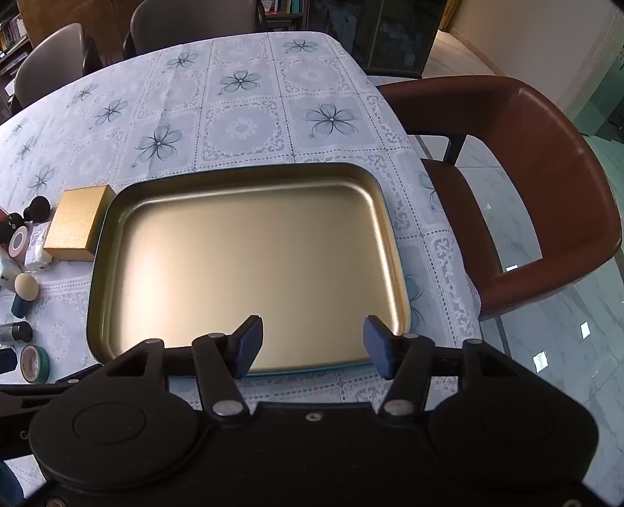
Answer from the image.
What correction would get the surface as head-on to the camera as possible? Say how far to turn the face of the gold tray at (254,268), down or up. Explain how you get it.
Normal (right, down, forward): (0.05, -0.41, -0.91)
Result: turn it 22° down
